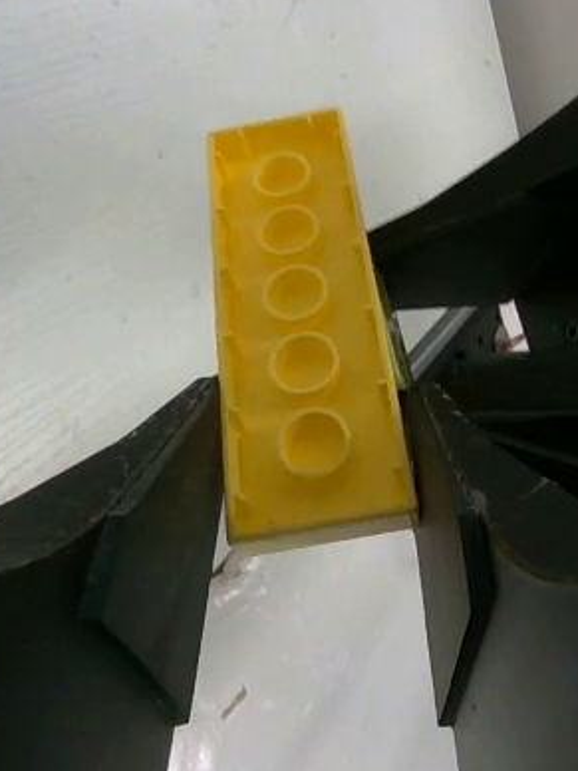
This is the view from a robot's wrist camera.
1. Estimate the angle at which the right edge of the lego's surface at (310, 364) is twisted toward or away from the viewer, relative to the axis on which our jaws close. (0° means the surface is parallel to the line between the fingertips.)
toward by 6 deg
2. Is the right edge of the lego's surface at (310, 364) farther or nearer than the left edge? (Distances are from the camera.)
nearer
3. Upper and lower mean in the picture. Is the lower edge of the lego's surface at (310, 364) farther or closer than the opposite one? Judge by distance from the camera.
closer
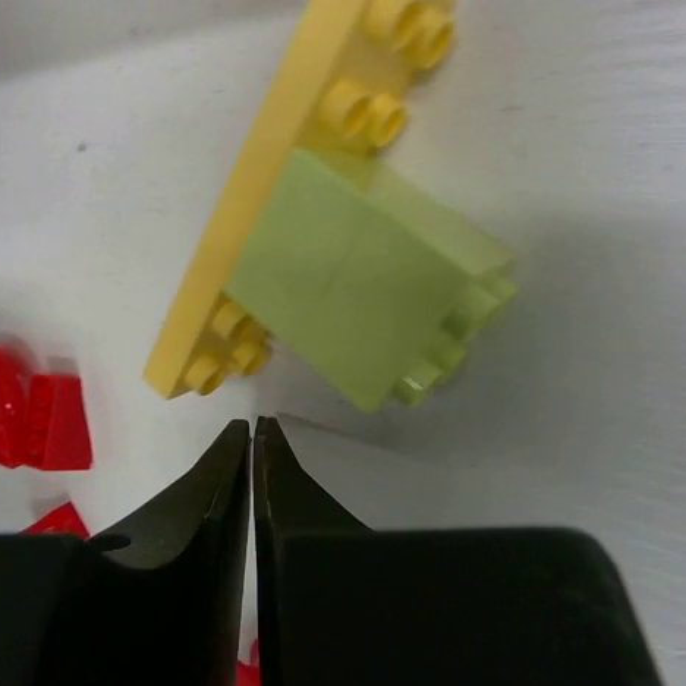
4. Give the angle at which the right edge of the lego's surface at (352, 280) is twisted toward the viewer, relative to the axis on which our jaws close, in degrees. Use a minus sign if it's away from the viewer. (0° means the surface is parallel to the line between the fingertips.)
32
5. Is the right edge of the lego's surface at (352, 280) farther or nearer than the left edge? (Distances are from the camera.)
nearer
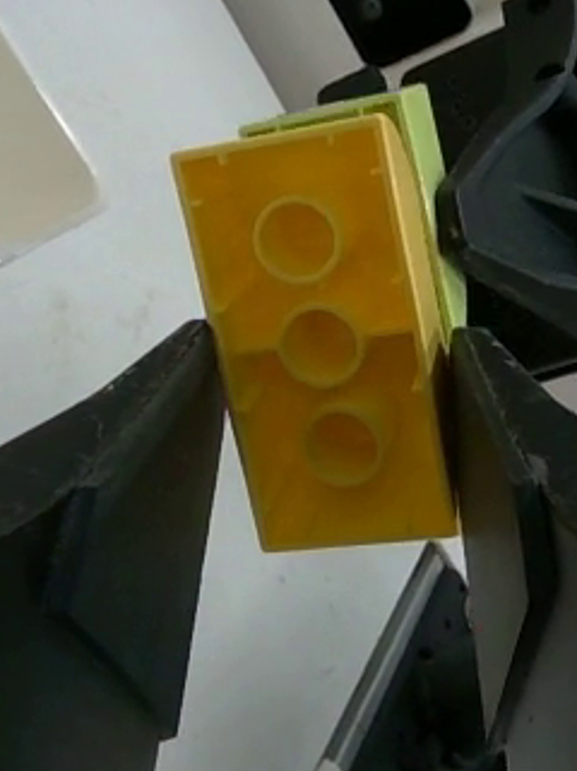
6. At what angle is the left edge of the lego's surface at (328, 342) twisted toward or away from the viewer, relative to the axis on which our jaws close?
away by 7 deg
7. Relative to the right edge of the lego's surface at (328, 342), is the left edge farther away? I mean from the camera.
yes
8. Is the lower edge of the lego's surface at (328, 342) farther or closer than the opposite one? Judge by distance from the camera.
farther
